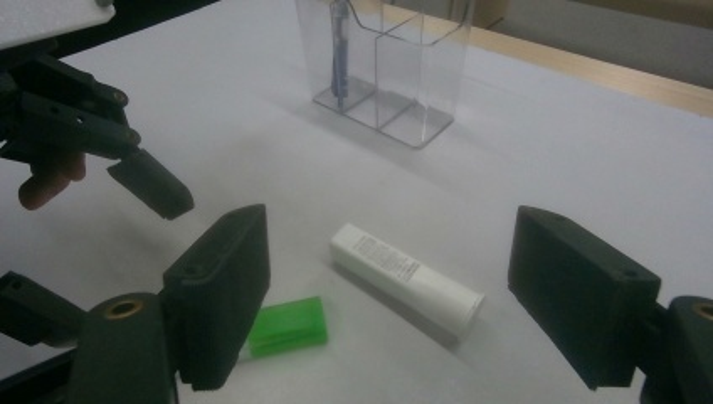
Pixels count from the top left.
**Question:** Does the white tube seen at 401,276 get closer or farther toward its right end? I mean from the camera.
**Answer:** Closer

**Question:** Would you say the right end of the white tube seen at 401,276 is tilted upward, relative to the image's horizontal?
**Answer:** No

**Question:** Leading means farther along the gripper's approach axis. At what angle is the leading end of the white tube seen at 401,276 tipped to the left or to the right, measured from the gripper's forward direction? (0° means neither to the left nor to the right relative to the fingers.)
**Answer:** 53° to the left

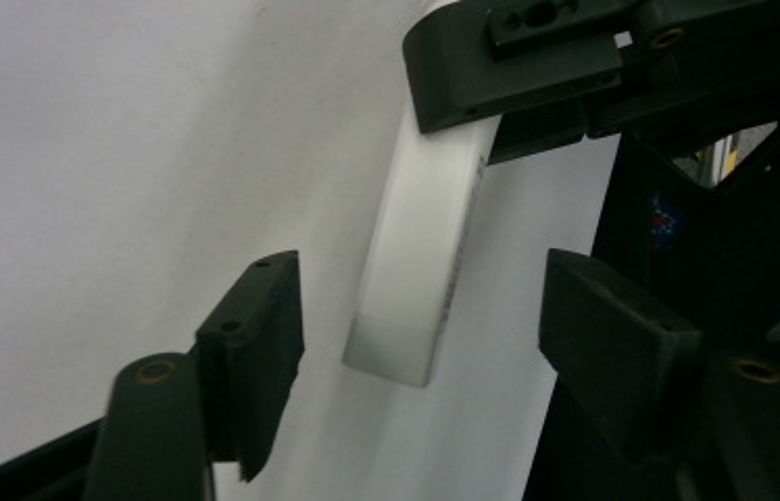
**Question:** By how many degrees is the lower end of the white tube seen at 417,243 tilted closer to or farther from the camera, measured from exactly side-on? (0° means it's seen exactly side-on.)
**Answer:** 2° closer to the camera

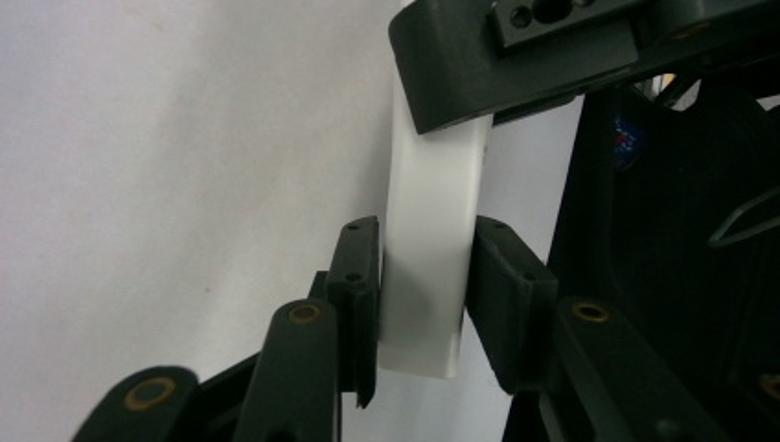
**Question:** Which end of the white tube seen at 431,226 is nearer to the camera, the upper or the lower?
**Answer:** The upper end

